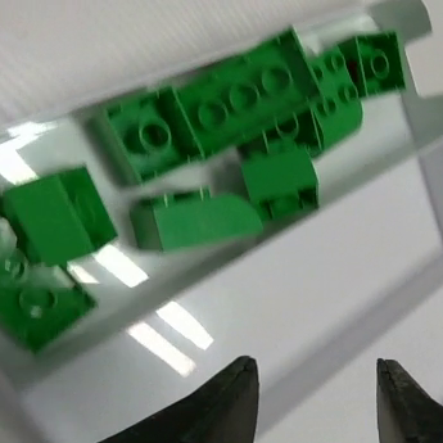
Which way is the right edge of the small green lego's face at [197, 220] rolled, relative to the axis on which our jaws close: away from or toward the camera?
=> away
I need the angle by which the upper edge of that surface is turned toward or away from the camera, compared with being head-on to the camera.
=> 0 deg
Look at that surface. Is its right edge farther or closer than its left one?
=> farther
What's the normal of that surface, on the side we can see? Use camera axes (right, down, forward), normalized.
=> (0.42, 0.00, -0.91)
